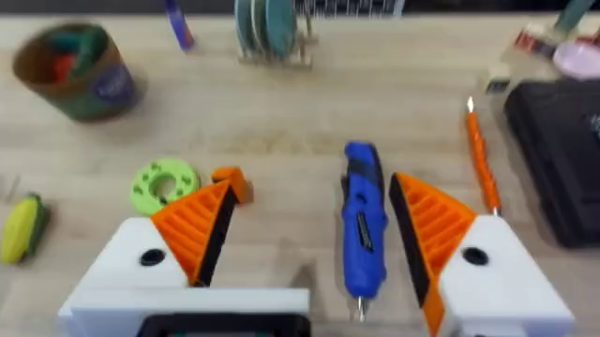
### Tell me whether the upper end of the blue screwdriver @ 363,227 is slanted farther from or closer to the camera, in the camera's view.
Farther from the camera.

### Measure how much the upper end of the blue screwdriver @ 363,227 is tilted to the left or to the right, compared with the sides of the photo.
0°.

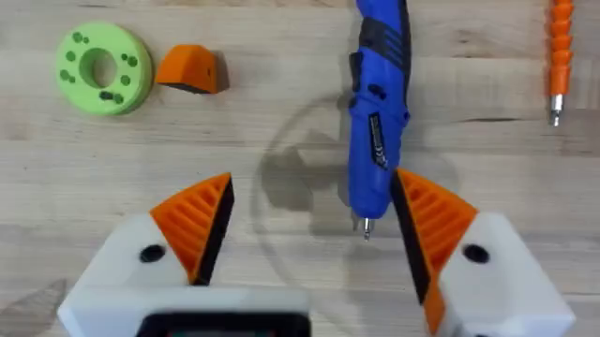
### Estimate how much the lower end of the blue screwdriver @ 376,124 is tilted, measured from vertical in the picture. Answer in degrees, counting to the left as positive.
5

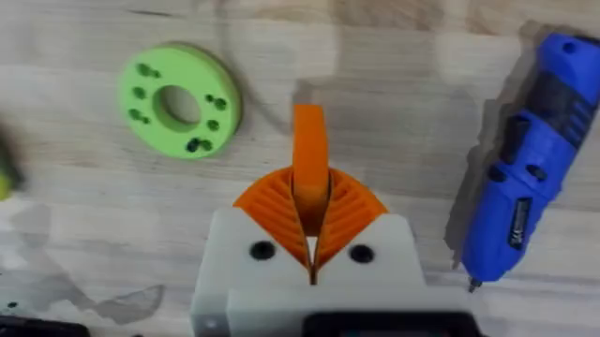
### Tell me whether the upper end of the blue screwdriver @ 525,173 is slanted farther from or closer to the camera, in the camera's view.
Closer to the camera.

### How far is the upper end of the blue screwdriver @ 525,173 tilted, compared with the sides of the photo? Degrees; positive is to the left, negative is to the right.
-24

